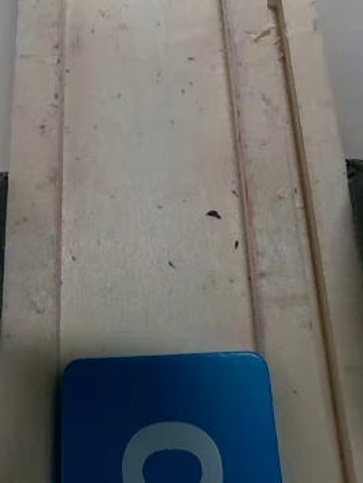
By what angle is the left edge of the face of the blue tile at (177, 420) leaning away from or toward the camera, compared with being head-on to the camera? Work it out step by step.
Normal (right, down, forward): x=0.08, y=-0.25, z=-0.97
Result: Toward by 4°
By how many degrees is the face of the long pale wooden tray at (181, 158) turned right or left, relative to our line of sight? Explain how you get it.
Normal (right, down, forward): x=0.05, y=-0.21, z=-0.98
Result: Right by 3°
